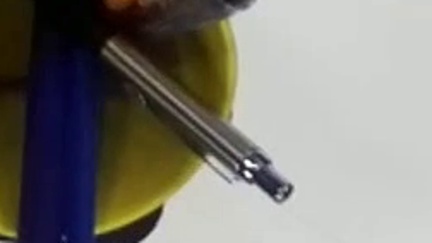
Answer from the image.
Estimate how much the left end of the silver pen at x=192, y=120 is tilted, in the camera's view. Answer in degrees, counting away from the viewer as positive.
23
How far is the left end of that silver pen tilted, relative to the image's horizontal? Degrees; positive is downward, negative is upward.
-40
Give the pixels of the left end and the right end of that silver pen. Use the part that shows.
x=101, y=44 and x=287, y=199
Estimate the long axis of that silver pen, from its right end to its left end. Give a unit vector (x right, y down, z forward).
(-0.71, -0.60, 0.37)
